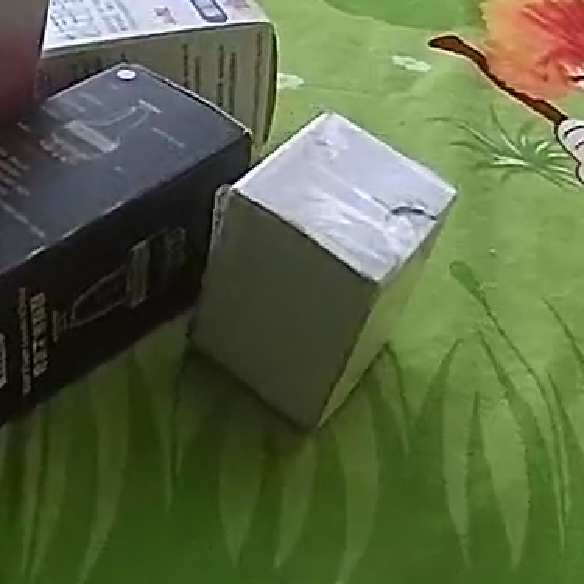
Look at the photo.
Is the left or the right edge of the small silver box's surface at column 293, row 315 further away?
The left edge
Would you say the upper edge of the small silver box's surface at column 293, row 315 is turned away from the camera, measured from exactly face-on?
No
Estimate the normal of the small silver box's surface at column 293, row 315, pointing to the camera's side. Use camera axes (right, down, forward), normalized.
[-0.50, 0.51, -0.70]
